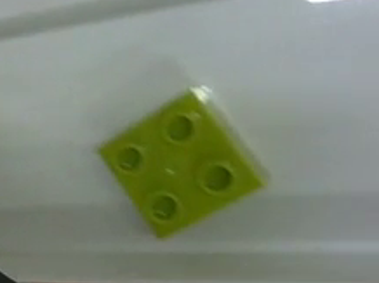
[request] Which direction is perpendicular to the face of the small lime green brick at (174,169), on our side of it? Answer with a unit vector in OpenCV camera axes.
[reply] [-0.14, 0.10, -0.99]
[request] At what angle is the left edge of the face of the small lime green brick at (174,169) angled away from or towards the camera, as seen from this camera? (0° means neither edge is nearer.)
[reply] 9° away from the camera
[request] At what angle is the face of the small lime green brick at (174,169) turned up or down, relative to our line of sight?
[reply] 8° down
